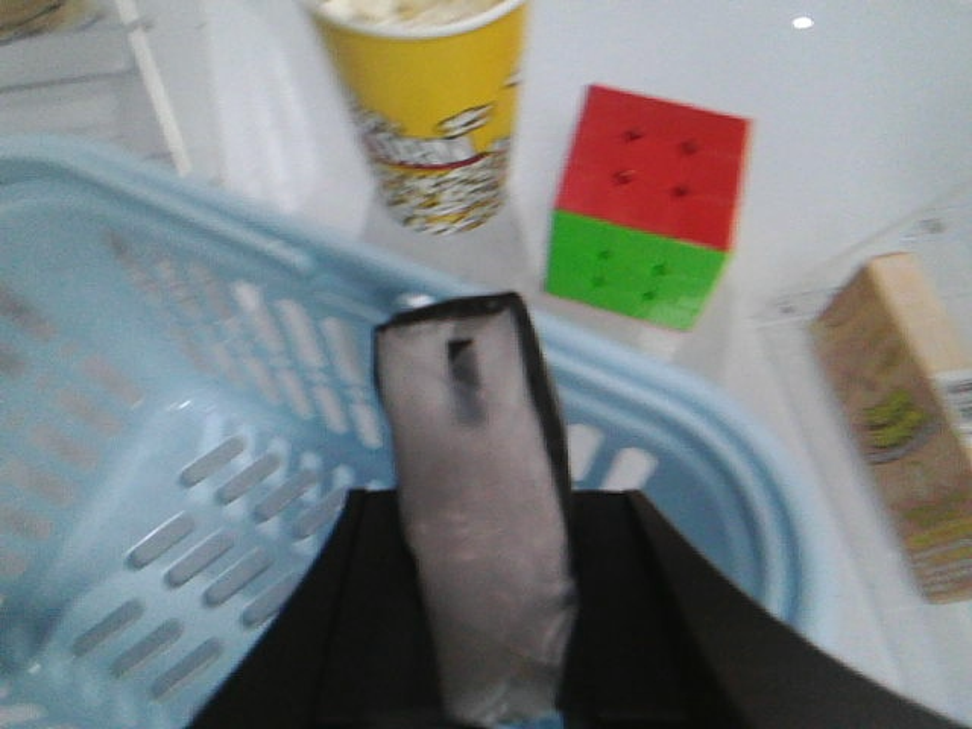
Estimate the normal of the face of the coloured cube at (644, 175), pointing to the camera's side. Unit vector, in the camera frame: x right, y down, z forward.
x=0.04, y=-0.40, z=-0.92
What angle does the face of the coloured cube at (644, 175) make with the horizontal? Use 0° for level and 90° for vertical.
2 degrees
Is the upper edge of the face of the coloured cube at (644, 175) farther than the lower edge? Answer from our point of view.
yes
